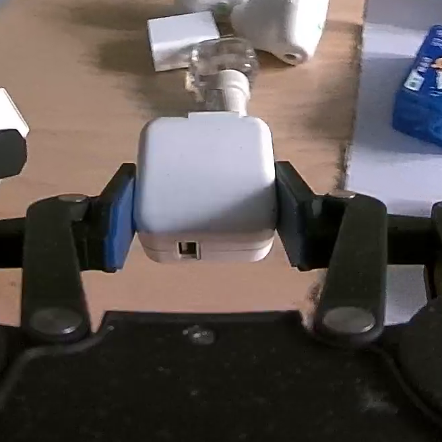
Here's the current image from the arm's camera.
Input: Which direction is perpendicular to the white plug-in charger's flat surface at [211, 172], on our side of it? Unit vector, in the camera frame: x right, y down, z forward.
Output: [-0.01, -0.41, -0.91]
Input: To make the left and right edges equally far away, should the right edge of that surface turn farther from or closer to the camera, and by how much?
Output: turn it farther from the camera by 1°
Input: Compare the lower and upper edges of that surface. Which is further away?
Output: upper
